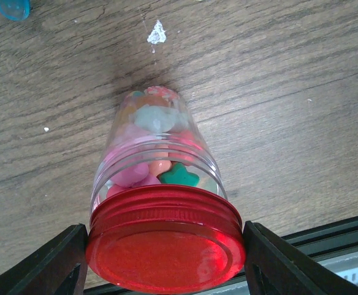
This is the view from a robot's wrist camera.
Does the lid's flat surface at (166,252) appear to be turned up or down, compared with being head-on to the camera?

Down.

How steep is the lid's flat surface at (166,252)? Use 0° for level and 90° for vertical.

12 degrees.

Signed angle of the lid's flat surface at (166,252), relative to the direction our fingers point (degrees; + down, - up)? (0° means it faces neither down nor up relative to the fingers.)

14

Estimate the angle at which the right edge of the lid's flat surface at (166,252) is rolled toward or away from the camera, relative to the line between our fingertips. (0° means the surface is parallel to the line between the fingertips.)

1 degree toward.

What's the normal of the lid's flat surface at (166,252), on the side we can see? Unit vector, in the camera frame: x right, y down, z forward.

x=0.04, y=0.62, z=-0.78

